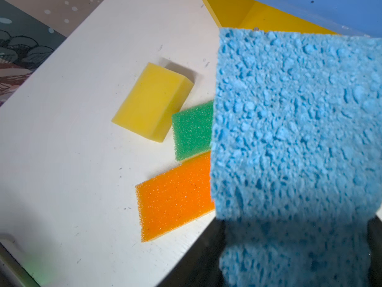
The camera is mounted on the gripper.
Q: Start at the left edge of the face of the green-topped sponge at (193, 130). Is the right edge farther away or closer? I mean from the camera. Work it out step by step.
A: Normal (right, down, forward): x=-0.48, y=-0.16, z=-0.86
Result: Closer.
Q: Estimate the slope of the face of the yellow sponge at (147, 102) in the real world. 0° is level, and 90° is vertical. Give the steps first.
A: Normal (right, down, forward): x=-0.46, y=-0.17, z=-0.87
Up: x=-0.49, y=-0.19, z=-0.85
Result: 2 degrees.
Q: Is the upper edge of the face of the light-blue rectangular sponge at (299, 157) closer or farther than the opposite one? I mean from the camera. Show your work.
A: Normal (right, down, forward): x=-0.43, y=0.09, z=-0.90
Result: Closer.
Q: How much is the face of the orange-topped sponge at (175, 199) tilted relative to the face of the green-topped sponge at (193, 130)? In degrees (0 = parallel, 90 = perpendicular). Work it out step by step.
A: Normal (right, down, forward): x=-0.48, y=-0.17, z=-0.86
Other normal: x=-0.48, y=-0.16, z=-0.86
Result: 1 degree.
